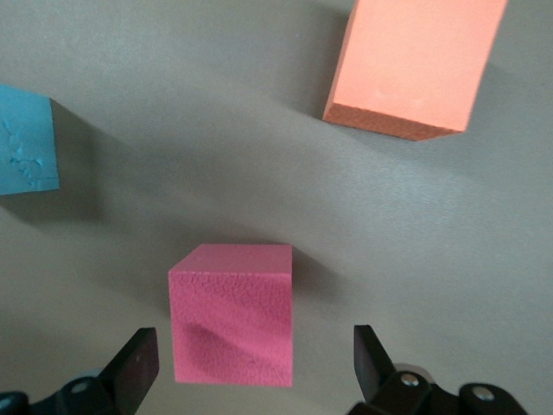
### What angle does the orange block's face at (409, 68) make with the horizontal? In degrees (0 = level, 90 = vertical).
3°

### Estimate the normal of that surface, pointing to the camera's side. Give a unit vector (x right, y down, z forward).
(-0.07, 0.16, -0.98)

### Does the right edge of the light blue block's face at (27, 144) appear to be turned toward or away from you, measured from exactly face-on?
away

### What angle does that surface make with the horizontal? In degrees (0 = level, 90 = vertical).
90°

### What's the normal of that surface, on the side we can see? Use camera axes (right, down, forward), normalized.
(1.00, -0.02, -0.07)

